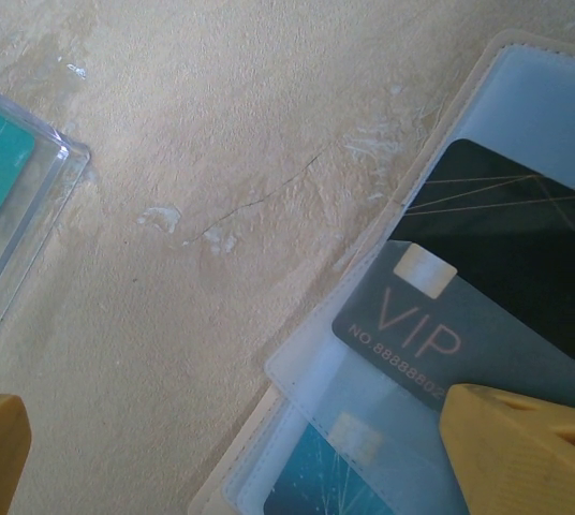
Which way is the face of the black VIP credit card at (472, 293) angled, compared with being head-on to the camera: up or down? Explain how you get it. Normal (right, down, forward): (-0.16, -0.25, -0.95)
Result: up
